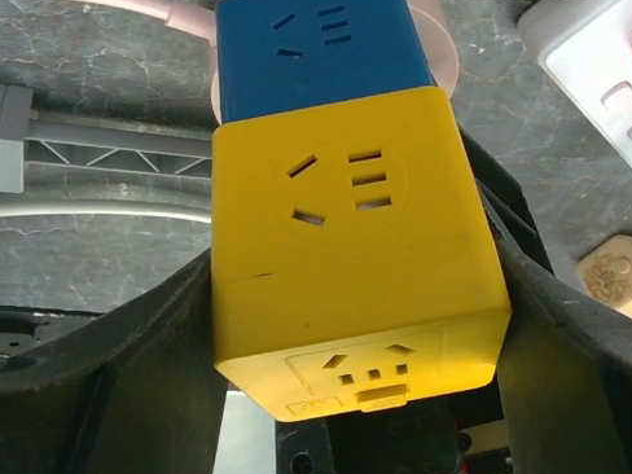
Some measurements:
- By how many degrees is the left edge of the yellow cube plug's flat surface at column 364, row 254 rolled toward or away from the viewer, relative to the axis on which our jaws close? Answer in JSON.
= {"direction": "away", "degrees": 4}
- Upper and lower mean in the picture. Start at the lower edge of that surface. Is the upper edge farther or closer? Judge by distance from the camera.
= Farther
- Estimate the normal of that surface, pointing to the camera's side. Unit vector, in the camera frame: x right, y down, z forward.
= (-0.15, -0.41, -0.90)
